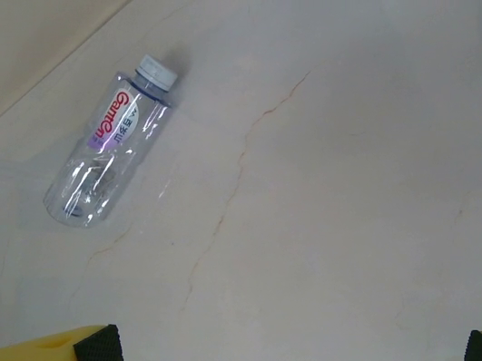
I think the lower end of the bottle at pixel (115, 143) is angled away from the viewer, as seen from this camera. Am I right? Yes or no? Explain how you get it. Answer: Ends: lower (67, 224); upper (162, 64)
Axis, upper to lower (right, down, forward): [-0.58, 0.74, 0.34]
Result: Yes
